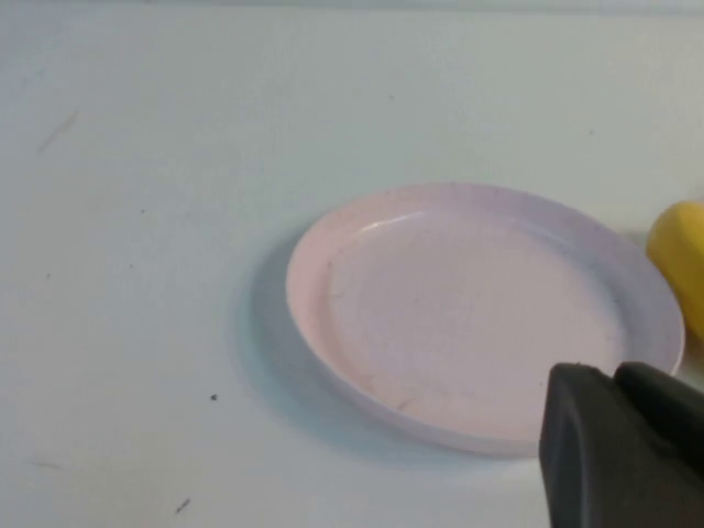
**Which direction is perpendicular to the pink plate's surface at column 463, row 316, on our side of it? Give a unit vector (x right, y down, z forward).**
x=0.02, y=-0.77, z=-0.64

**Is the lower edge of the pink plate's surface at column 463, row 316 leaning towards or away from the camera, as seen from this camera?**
Towards.

